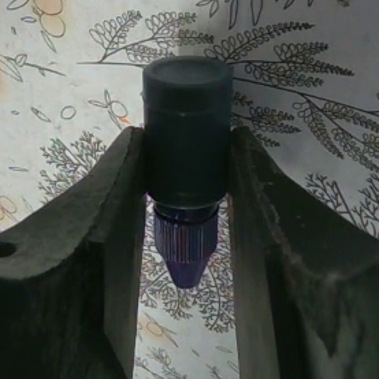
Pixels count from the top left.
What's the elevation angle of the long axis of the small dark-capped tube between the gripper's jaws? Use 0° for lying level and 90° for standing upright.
8 degrees
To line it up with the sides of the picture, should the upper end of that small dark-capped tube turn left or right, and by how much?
turn it left by 2 degrees
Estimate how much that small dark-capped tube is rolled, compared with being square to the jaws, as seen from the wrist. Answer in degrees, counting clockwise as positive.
2
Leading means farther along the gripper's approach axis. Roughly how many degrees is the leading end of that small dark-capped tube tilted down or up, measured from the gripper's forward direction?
up by 63 degrees
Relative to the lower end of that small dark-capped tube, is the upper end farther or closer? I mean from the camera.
closer
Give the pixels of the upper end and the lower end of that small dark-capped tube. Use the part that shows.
column 189, row 56 and column 183, row 288
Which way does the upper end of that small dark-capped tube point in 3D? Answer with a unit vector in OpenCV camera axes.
x=0.02, y=-0.82, z=-0.57
